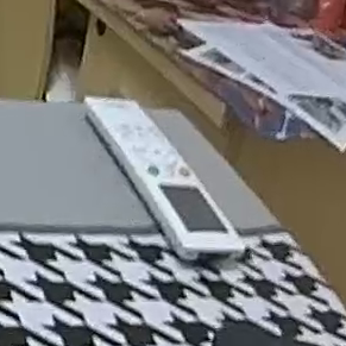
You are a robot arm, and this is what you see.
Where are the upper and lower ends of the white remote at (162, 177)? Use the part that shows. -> (92, 92) and (227, 266)
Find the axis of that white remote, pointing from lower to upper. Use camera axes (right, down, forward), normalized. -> x=-0.46, y=-0.53, z=0.71
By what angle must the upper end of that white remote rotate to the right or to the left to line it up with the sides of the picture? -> Turn it to the right by 38 degrees
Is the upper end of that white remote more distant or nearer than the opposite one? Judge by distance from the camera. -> More distant
